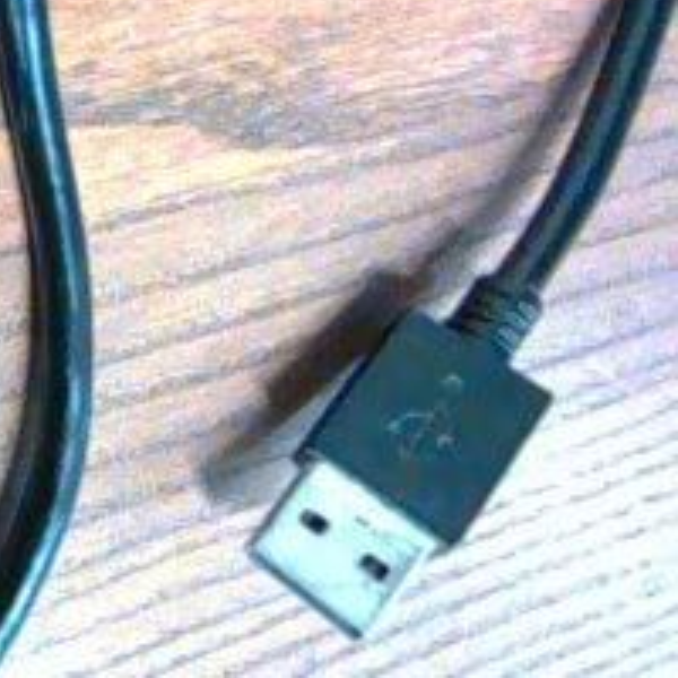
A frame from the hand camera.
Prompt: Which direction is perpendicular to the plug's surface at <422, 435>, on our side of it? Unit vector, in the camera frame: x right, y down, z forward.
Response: x=0.44, y=-0.26, z=-0.86

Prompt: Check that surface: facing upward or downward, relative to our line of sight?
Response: up

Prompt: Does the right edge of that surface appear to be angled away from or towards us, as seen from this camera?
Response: away

